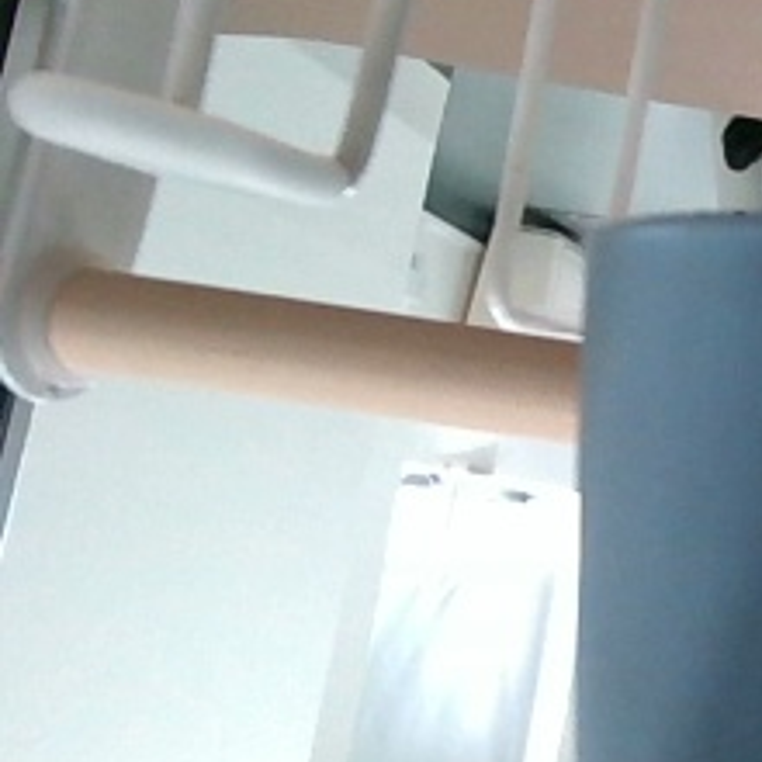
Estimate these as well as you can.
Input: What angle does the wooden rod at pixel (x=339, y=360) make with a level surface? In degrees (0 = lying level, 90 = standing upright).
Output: 1 degree
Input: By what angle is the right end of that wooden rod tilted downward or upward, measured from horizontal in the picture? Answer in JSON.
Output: {"direction": "down", "degrees": 9}
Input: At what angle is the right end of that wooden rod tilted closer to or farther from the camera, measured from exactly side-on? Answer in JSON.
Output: {"direction": "closer", "degrees": 30}
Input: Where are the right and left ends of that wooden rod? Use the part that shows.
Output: (x=581, y=398) and (x=50, y=315)
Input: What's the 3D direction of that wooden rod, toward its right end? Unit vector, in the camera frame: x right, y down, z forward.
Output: [0.87, 0.14, -0.47]
